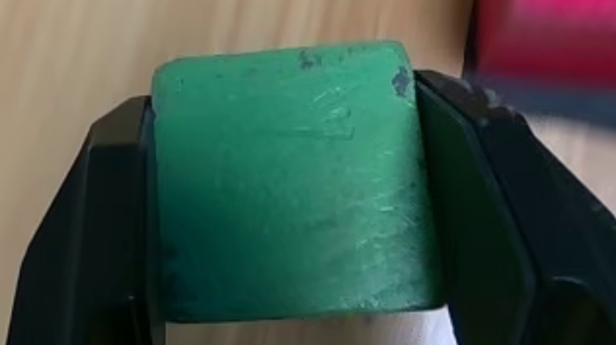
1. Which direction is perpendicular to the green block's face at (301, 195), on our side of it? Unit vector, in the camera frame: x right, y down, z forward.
[0.03, -0.16, -0.99]
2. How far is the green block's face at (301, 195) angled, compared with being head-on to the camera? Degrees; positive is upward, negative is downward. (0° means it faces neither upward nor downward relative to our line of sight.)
7
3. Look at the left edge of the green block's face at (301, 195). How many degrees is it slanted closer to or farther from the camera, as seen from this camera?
1° closer
